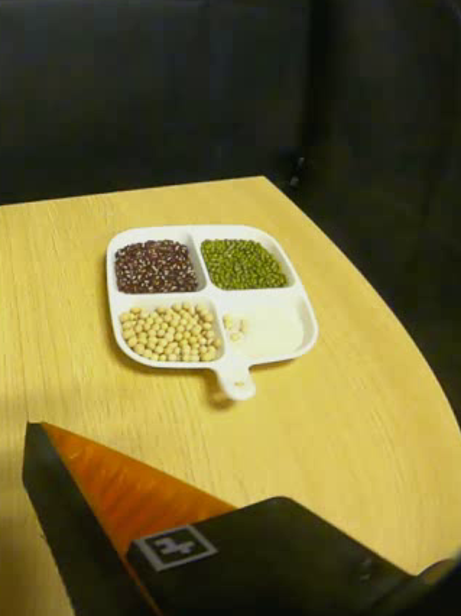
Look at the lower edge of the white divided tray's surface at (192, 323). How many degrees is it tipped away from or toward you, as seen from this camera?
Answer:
39 degrees toward me.
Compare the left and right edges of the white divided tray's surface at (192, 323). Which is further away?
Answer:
The right edge.
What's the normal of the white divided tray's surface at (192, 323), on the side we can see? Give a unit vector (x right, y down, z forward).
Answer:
x=0.24, y=-0.65, z=-0.72
